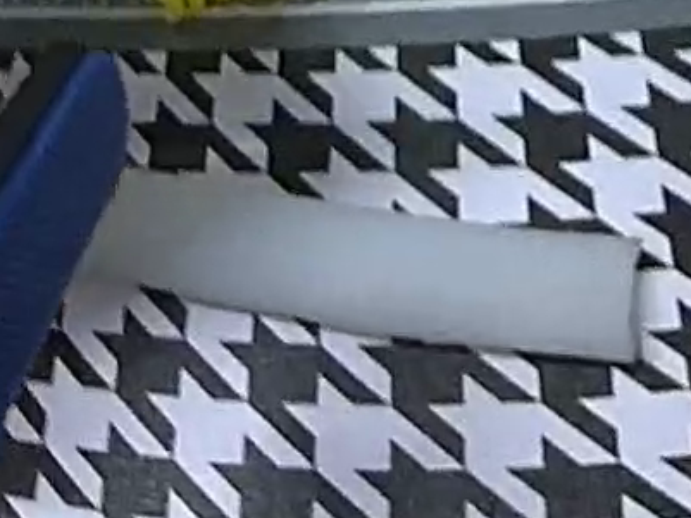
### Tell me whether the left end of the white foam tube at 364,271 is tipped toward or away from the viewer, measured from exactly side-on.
Away from the viewer

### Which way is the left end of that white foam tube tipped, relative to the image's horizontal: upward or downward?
Upward

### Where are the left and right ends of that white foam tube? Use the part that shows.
90,212 and 643,305

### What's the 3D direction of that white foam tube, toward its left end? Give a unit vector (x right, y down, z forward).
[-0.95, -0.16, 0.27]

